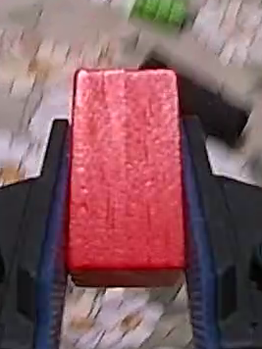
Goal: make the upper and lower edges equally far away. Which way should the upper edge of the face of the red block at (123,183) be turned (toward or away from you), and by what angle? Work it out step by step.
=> Normal (right, down, forward): (0.03, -0.29, -0.96)
Result: turn it toward me by 16°
